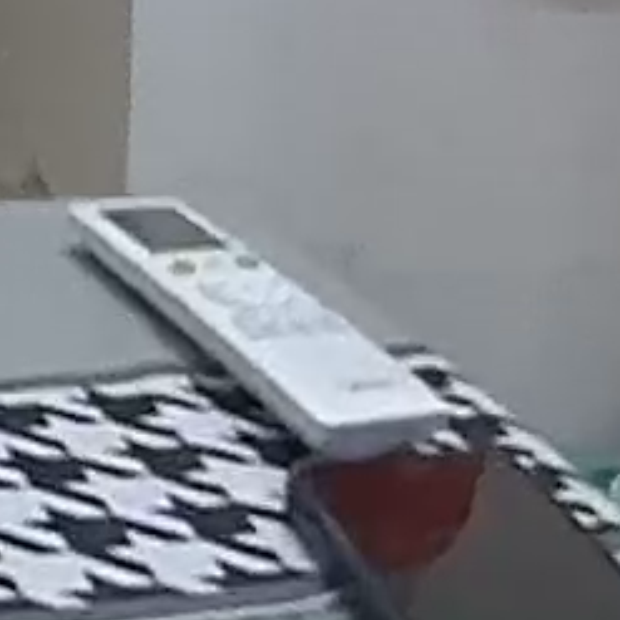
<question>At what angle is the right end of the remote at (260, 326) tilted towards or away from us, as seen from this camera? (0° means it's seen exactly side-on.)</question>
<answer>50 degrees towards us</answer>
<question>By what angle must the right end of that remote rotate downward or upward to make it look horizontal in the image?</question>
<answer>turn it 37 degrees upward</answer>
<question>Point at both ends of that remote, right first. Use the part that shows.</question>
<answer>(439, 465) and (75, 193)</answer>
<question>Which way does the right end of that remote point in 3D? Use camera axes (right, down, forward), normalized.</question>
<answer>[0.57, 0.37, -0.73]</answer>
